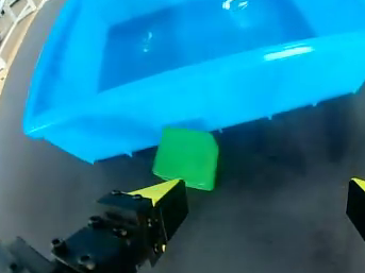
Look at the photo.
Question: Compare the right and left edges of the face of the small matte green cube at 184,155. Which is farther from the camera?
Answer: the left edge

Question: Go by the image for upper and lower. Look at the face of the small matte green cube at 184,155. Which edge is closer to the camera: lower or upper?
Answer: the lower edge

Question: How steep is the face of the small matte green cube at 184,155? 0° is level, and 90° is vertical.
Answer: 5°

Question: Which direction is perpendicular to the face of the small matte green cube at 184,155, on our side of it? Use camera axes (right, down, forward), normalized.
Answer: x=-0.28, y=-0.29, z=-0.92

